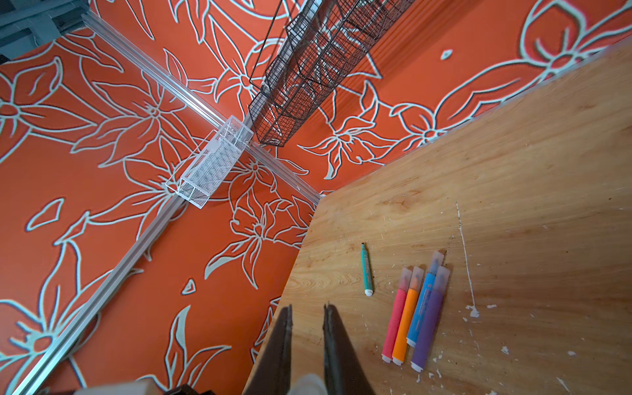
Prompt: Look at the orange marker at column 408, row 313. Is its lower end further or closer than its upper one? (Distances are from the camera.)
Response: closer

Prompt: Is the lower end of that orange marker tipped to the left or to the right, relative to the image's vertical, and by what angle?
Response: to the left by 14°

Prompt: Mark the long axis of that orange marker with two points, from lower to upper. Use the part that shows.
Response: column 395, row 363 and column 419, row 267

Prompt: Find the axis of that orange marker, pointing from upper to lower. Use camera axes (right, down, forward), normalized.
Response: (-0.44, 0.80, -0.41)

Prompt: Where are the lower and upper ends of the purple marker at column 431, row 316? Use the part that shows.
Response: column 416, row 371 and column 444, row 267

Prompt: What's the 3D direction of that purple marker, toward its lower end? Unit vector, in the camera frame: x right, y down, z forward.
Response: (-0.47, 0.82, -0.34)

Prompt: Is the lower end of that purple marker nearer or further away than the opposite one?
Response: nearer

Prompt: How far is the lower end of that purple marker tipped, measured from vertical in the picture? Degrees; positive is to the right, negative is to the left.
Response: -15

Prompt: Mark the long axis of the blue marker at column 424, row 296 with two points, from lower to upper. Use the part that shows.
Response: column 409, row 344 and column 438, row 251

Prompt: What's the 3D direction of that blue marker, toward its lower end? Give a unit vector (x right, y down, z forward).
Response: (-0.48, 0.81, -0.33)

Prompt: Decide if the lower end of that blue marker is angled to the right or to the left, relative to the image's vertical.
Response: to the left

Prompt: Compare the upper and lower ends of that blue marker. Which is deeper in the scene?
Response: the upper end

